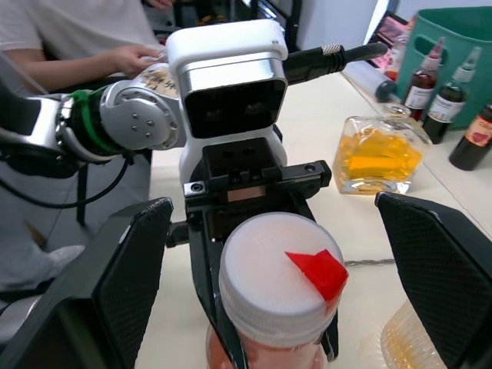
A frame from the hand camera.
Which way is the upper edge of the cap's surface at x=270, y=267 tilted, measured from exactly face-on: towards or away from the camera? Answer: away
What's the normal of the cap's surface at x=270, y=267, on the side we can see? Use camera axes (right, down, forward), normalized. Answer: x=0.04, y=-0.66, z=-0.75
